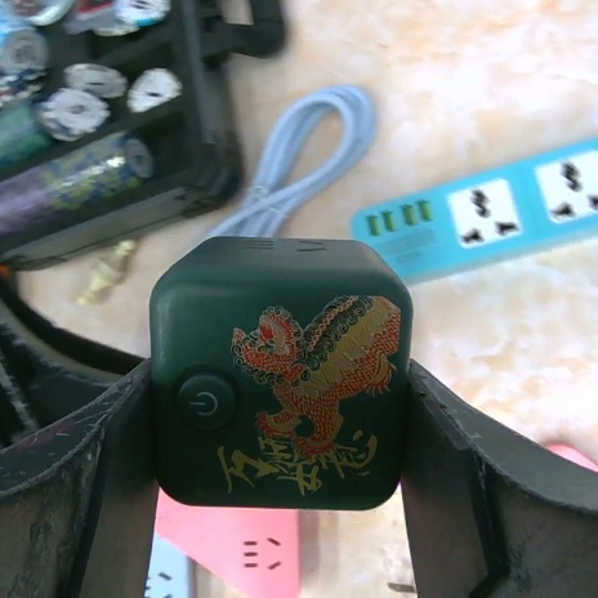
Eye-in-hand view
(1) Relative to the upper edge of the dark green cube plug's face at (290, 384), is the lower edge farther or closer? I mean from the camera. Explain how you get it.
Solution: Normal (right, down, forward): [0.01, 0.19, -0.98]
Result: farther
